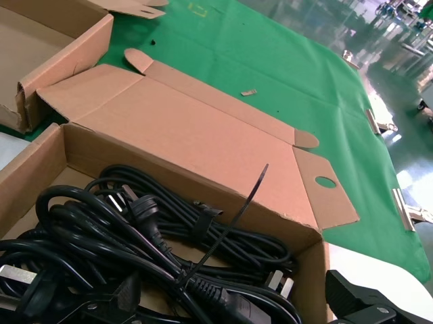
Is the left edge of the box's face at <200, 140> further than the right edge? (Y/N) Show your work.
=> Normal (right, down, forward): (0.41, -0.76, -0.51)
Result: N
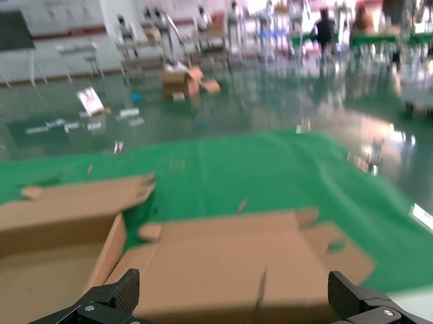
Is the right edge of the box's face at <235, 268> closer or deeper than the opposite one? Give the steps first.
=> Normal (right, down, forward): (-0.11, -0.98, -0.18)
Result: closer
